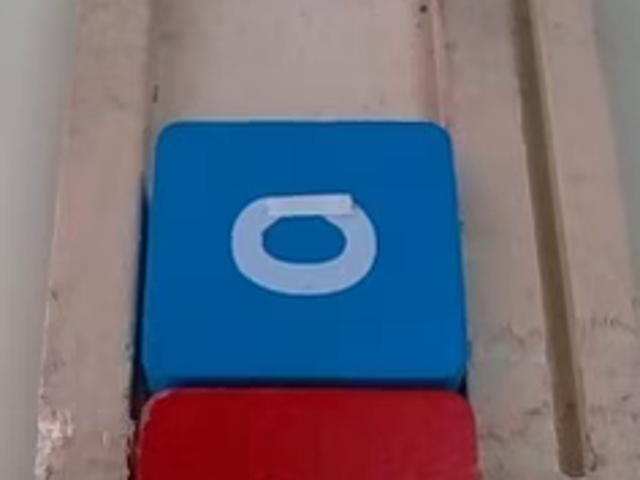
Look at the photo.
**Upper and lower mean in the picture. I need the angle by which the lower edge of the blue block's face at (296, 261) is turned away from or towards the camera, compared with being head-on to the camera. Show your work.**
Normal (right, down, forward): x=0.01, y=-0.59, z=-0.80
Result: 35° towards

